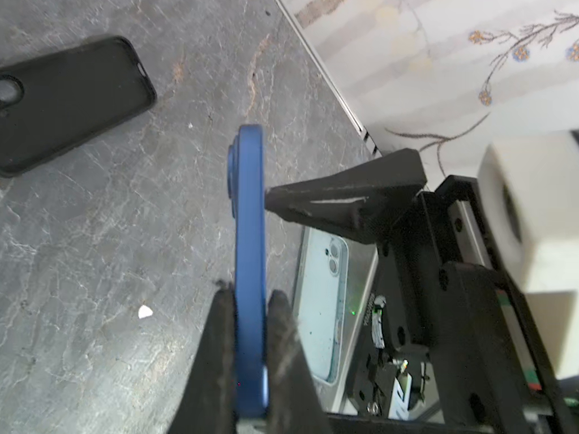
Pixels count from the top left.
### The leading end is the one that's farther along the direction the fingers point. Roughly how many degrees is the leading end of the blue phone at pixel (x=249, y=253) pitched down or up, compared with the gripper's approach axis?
20 degrees up

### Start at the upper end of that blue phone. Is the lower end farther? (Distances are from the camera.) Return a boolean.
False

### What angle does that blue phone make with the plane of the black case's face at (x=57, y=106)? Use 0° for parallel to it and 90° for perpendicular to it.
13 degrees

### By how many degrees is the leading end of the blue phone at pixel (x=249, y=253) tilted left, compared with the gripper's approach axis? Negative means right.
1

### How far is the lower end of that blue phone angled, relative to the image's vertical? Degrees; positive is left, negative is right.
-2

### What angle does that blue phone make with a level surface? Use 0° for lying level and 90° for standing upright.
11 degrees

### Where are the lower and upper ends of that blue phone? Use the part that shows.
(x=254, y=419) and (x=246, y=124)

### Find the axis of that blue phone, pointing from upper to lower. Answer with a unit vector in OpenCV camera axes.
x=0.08, y=0.90, z=-0.43

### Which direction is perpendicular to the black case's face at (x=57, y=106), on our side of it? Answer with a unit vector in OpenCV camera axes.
x=0.75, y=-0.13, z=-0.65

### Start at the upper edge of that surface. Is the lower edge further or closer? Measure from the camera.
Closer

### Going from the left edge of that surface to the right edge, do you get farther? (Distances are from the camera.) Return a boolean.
True

